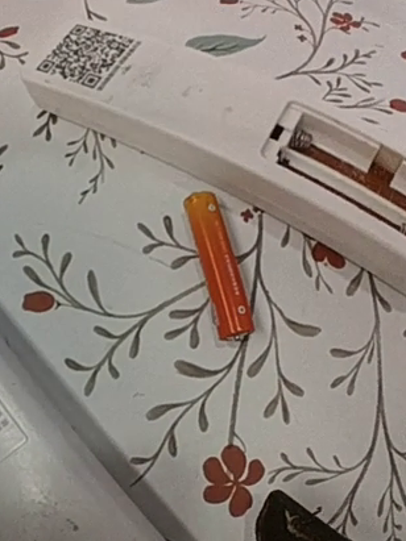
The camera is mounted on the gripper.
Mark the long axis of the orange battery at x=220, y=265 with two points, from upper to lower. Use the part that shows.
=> x=196, y=192 and x=240, y=338
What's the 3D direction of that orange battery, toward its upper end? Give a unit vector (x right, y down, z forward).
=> [-0.26, -0.91, 0.31]
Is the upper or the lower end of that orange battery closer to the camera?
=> lower
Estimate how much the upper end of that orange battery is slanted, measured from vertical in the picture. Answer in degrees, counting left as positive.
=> 17
